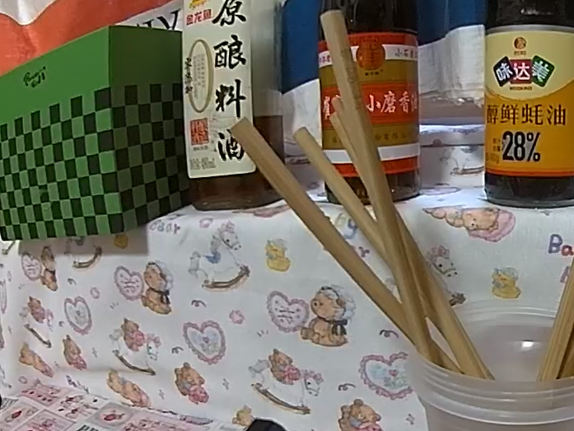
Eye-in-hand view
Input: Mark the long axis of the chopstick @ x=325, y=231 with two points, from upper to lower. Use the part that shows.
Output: x=237, y=121 and x=418, y=338
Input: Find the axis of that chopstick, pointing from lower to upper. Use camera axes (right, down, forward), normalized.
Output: x=-0.65, y=-0.74, z=-0.18
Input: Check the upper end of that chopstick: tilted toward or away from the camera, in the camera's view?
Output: toward
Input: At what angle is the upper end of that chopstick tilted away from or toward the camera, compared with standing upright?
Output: toward by 8 degrees
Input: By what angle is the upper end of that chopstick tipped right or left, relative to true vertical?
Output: left by 35 degrees
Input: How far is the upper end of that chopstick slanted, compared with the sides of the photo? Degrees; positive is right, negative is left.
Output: -40
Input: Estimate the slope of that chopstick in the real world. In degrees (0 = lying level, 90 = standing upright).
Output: 55 degrees
